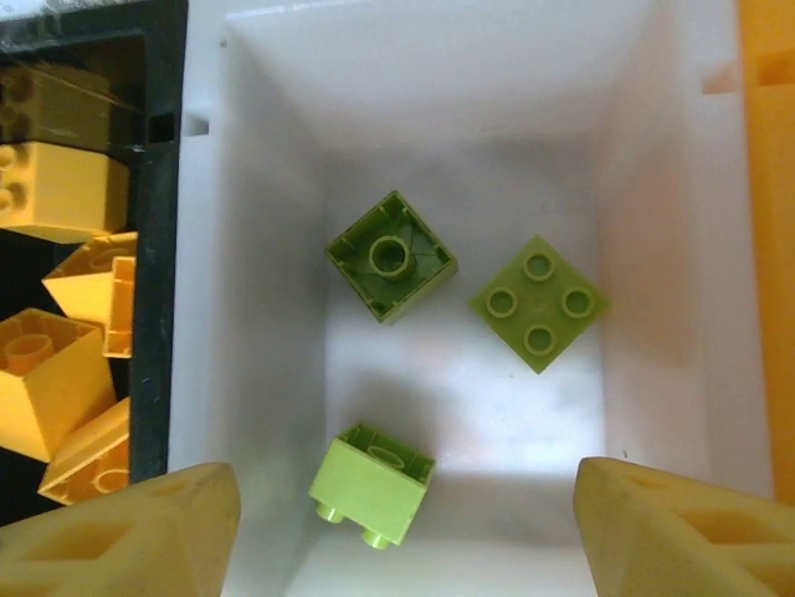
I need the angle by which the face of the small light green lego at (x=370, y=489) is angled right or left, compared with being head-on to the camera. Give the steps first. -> Normal (right, down, forward): x=-0.17, y=-0.07, z=-0.98
Result: 13° left
